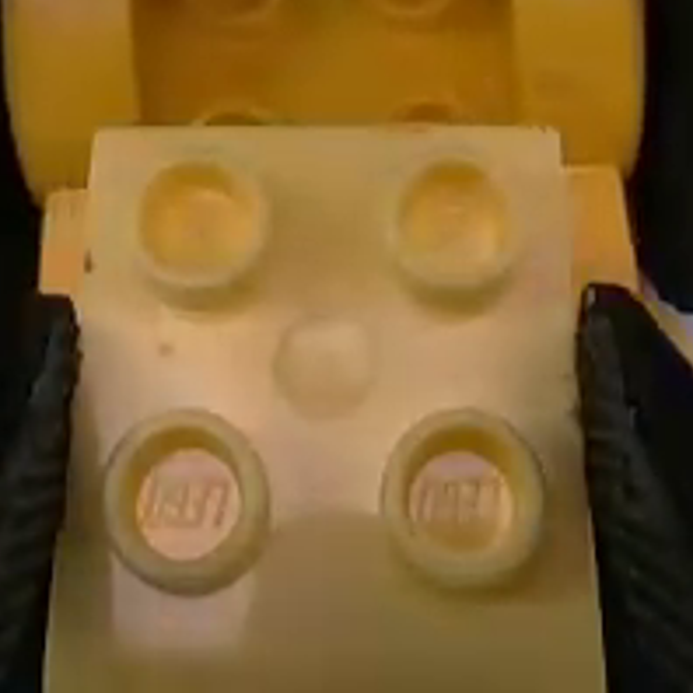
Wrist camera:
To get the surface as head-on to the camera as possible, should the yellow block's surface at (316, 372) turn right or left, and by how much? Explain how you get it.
Normal (right, down, forward): [-0.02, -0.17, -0.99]
Result: turn it 2 degrees right

